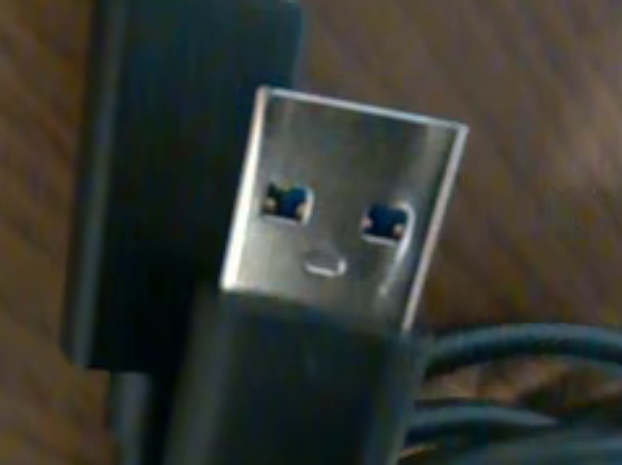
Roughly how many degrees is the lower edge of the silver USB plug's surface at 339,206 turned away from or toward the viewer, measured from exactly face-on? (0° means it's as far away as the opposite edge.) away by 2°
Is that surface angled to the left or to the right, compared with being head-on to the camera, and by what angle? right by 8°
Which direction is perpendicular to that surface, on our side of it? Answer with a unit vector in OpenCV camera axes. x=0.11, y=0.06, z=-0.99
